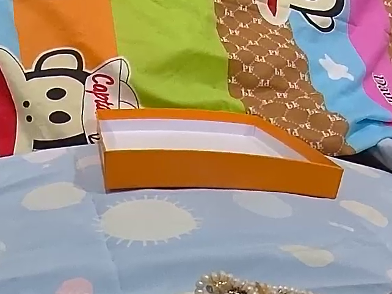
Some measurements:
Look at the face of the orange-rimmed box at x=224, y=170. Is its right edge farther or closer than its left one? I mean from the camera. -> farther
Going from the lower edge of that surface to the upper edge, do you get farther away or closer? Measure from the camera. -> closer
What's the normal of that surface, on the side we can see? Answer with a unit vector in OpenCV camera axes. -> (0.25, 0.16, -0.96)
